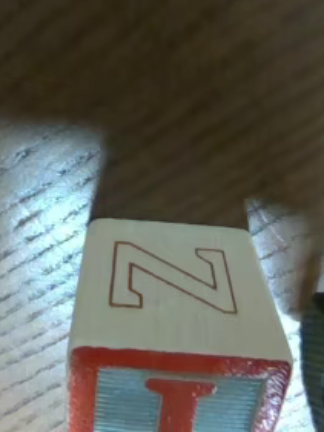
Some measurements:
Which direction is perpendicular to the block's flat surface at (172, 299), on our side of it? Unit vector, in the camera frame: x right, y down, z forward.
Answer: x=0.13, y=-0.81, z=-0.57
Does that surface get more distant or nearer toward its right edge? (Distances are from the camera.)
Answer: more distant
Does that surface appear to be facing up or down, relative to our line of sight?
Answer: up
